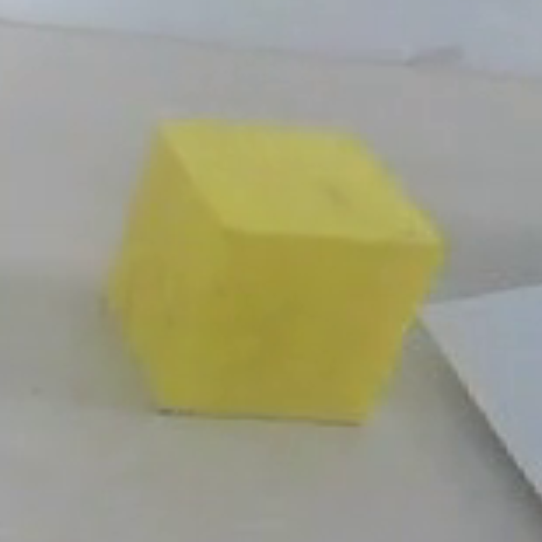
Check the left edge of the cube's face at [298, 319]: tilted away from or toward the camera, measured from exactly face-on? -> Toward
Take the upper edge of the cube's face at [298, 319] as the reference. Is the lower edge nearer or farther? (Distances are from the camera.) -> Farther
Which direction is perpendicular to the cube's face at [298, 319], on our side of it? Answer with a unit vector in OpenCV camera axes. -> x=0.28, y=0.57, z=-0.77
